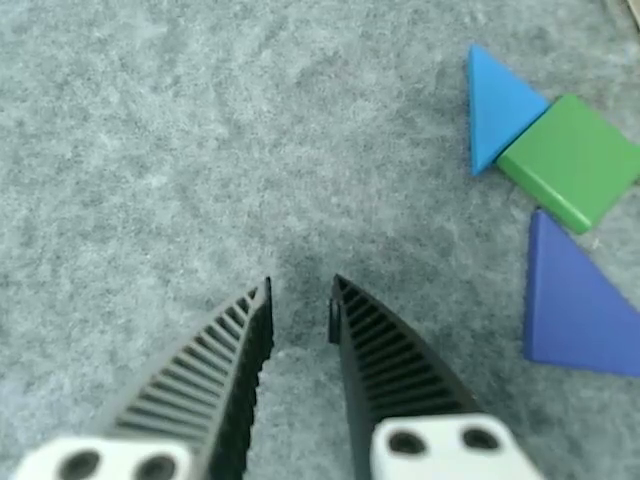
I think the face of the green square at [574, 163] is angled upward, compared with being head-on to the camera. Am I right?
Yes
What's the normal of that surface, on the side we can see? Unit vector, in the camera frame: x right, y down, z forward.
[0.00, -0.26, -0.96]
